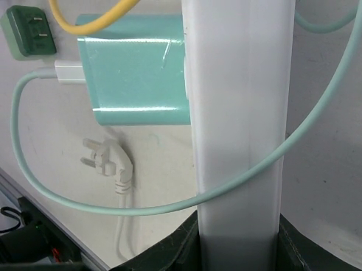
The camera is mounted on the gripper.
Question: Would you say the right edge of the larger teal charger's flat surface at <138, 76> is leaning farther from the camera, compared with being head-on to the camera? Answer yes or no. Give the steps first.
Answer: Normal (right, down, forward): x=-0.36, y=0.16, z=-0.92
Result: no

